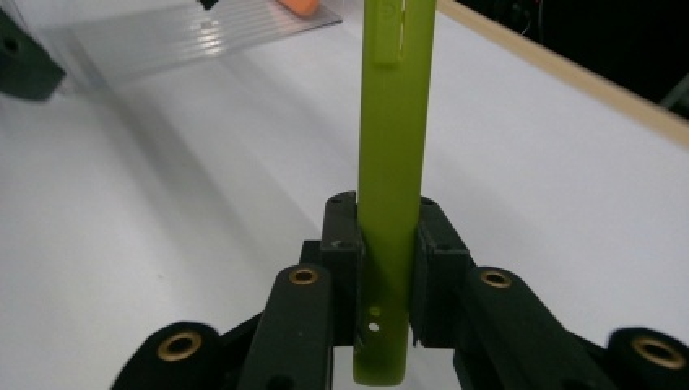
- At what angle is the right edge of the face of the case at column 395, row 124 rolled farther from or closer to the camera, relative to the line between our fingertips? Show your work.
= Normal (right, down, forward): [-0.07, 0.30, -0.95]
Line between the fingertips: [1.00, 0.01, 0.01]
Result: 5 degrees closer
